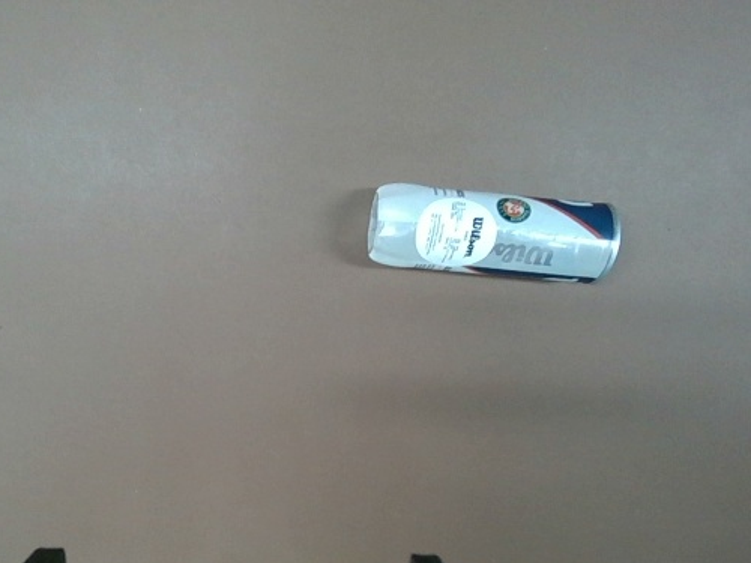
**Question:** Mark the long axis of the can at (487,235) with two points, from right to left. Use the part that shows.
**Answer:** (618,250) and (369,222)

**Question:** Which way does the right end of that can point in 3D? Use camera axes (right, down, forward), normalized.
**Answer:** [0.98, 0.12, 0.16]

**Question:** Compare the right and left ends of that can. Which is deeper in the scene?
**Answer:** Right.

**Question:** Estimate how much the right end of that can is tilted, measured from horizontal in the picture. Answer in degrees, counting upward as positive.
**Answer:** -6

